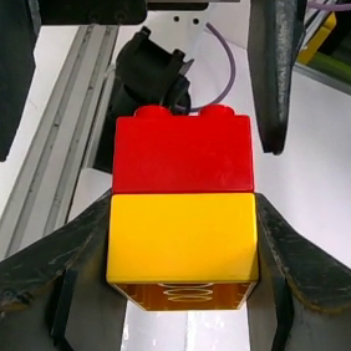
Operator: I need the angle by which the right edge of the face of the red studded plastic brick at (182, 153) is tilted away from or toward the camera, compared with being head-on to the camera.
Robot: 7 degrees toward the camera
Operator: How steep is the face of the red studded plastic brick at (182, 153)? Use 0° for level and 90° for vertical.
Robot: 33 degrees
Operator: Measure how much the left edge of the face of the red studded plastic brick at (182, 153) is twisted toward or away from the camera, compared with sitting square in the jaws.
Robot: 3 degrees away from the camera
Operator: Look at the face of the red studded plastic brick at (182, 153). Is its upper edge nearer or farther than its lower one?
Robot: farther
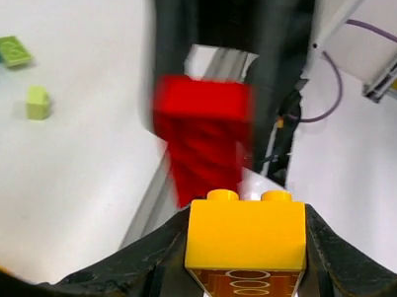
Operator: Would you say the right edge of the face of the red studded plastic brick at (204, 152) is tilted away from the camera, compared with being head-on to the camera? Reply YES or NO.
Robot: NO
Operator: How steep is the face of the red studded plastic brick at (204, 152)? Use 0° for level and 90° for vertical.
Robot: 85 degrees
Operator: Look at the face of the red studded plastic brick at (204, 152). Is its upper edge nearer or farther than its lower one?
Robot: nearer
